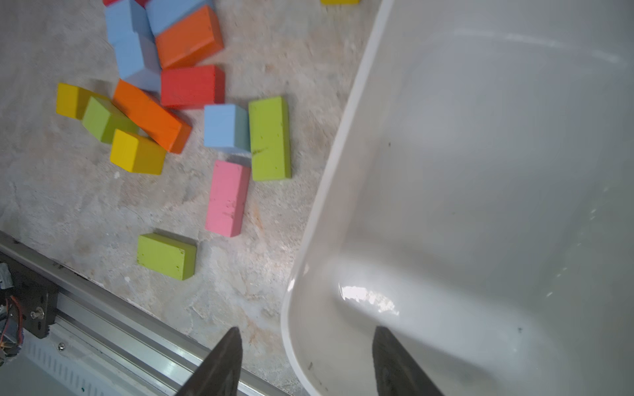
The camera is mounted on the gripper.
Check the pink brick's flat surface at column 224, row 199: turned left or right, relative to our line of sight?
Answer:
left
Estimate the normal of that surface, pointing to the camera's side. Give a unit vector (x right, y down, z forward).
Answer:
(-0.23, 0.02, -0.97)
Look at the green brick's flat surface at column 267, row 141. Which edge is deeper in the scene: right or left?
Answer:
left
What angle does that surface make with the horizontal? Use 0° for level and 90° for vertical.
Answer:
1 deg
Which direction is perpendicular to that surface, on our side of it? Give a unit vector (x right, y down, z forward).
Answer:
(-0.25, 0.02, -0.97)
